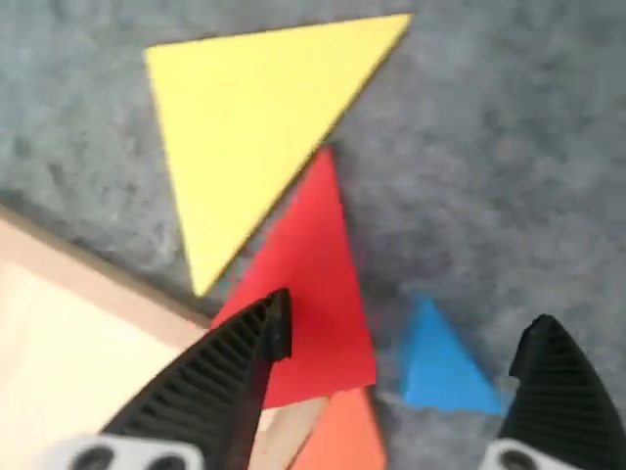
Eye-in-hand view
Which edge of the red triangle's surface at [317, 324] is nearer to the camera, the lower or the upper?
the upper edge
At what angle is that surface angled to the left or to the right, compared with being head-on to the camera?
2° to the right
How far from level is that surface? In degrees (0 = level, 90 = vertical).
3°
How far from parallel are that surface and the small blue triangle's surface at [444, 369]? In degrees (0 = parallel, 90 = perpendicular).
3°
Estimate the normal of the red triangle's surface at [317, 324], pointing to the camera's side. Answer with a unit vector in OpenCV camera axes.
(0.02, 0.15, -0.99)
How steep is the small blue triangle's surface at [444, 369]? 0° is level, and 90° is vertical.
6°
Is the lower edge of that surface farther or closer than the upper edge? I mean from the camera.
farther
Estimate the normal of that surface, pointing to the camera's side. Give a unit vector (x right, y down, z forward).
(0.06, 0.15, -0.99)
